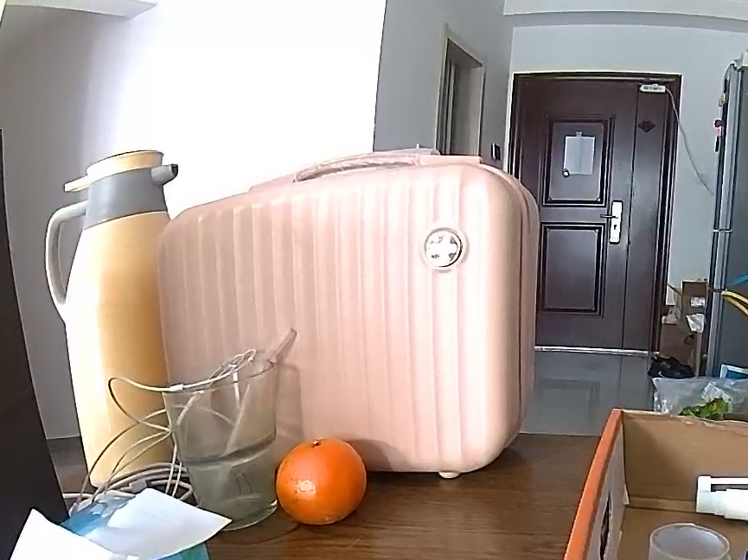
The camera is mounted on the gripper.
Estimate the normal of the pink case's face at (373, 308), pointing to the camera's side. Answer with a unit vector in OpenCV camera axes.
[-0.35, 0.10, -0.93]

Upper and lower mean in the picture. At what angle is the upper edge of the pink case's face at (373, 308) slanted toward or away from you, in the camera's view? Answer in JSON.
{"direction": "toward", "degrees": 9}

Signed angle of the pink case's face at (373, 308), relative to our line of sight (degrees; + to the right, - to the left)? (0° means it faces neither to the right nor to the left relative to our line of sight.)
-21

